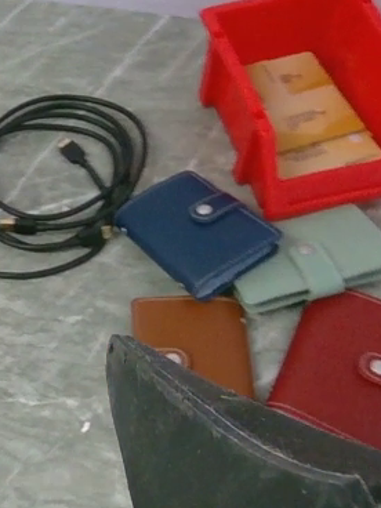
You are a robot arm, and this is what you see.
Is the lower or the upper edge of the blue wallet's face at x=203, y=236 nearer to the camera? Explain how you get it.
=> Normal (right, down, forward): [-0.15, -0.61, -0.78]
Result: the lower edge
